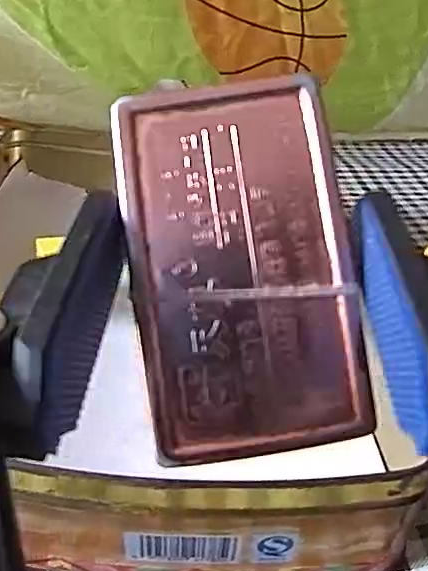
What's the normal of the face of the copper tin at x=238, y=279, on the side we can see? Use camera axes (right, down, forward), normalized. (-0.04, 0.01, -1.00)
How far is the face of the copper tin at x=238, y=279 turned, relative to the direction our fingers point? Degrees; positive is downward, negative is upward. -37
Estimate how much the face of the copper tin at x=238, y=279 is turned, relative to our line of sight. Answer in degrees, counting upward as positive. 0
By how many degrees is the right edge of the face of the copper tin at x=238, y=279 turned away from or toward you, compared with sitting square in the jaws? 1 deg toward me
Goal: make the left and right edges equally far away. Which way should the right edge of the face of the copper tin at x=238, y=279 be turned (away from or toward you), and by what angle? 0 deg
